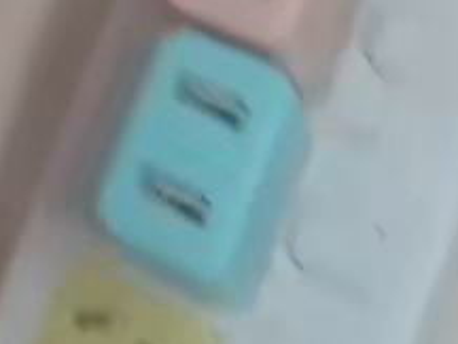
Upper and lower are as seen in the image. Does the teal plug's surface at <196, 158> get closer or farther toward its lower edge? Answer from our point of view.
Closer.
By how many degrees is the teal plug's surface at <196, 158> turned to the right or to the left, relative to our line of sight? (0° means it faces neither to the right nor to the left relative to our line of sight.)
5 deg left.
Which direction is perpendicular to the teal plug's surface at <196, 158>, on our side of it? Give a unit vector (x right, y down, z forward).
x=-0.07, y=-0.15, z=-0.99
